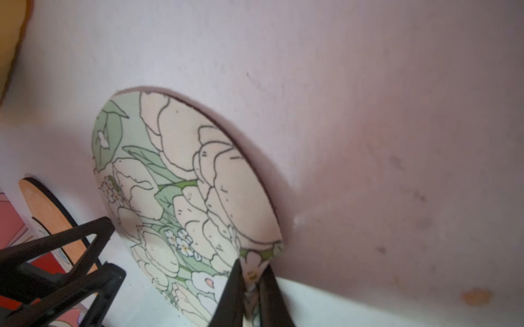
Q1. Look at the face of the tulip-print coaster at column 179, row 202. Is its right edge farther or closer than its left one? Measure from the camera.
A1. Closer

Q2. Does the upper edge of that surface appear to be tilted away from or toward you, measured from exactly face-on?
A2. Toward

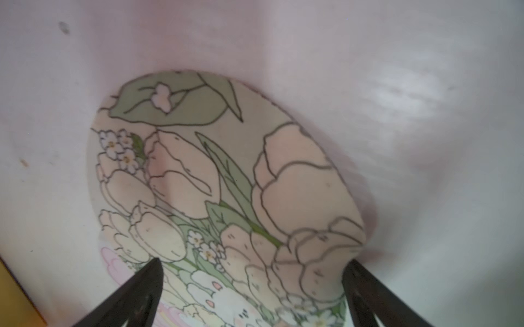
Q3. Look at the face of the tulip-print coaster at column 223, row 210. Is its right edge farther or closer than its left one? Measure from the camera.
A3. Closer

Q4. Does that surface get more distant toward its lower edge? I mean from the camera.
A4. Yes

